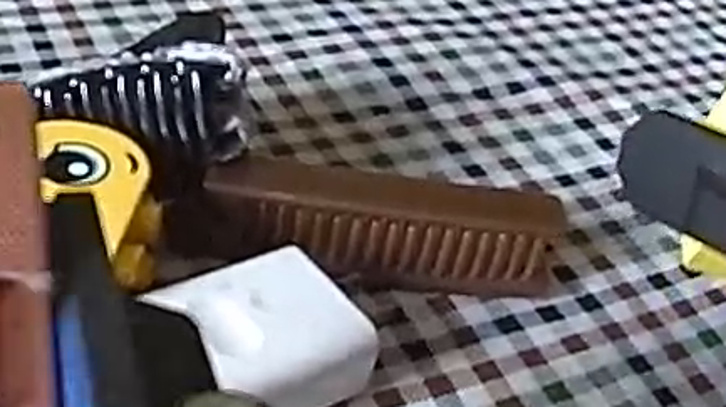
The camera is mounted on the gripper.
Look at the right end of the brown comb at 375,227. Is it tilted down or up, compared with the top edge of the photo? down
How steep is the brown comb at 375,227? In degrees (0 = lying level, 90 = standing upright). 1 degree
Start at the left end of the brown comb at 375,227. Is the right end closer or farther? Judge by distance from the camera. farther
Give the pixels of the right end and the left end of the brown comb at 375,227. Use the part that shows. 561,257 and 188,193
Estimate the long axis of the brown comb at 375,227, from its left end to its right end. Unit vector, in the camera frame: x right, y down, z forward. (0.97, 0.18, 0.13)
